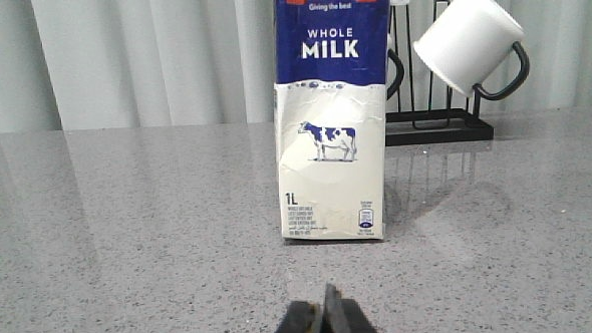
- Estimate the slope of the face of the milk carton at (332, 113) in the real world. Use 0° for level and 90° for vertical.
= 87°.
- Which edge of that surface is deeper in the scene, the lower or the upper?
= The lower edge.
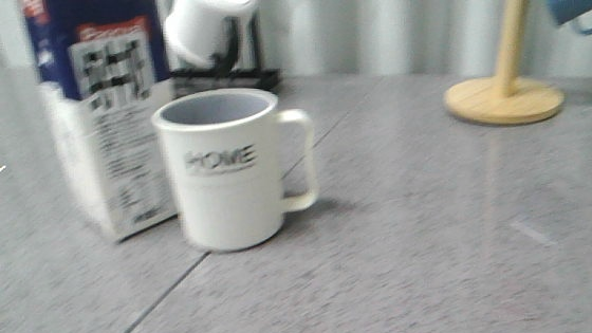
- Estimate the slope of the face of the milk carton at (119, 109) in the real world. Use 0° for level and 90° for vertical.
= 89°.
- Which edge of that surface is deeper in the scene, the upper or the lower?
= The lower edge.
